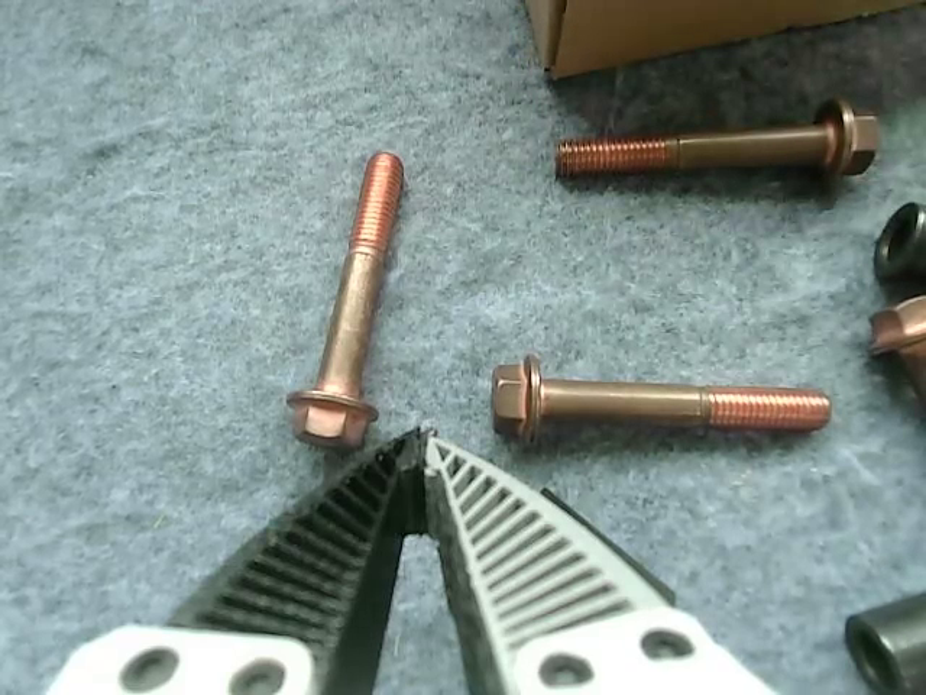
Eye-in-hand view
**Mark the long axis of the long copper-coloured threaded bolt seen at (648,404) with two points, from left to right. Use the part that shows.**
(492,397) and (829,412)

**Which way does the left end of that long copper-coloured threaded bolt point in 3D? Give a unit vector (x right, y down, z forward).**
x=-1.00, y=-0.05, z=-0.06

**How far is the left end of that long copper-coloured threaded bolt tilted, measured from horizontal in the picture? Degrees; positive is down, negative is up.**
-3

